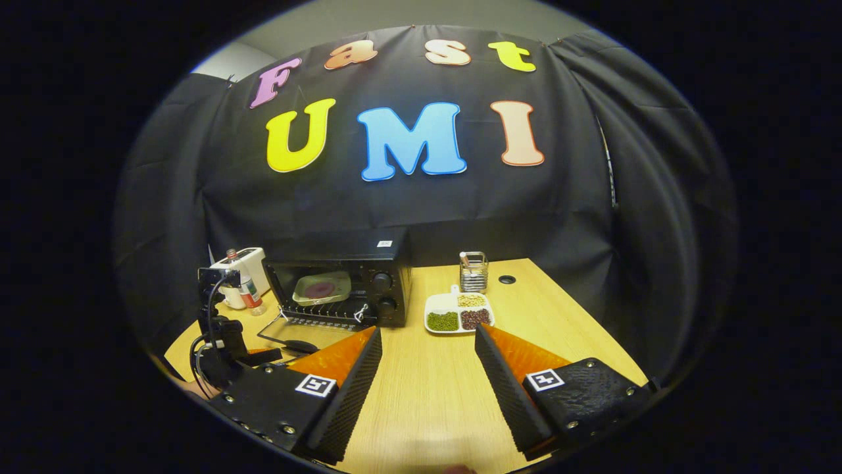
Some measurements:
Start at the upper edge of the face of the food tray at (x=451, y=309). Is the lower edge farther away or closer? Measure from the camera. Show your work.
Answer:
Normal (right, down, forward): (-0.07, -0.94, -0.34)
Result: Closer.
